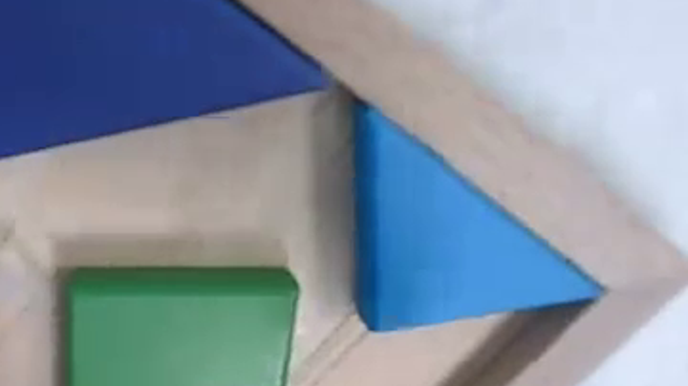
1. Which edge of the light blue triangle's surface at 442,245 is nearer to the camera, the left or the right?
The left edge
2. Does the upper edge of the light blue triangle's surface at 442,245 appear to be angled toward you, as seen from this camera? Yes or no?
Yes
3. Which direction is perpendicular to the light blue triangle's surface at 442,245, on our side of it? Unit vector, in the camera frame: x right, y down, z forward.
x=0.25, y=0.21, z=-0.94
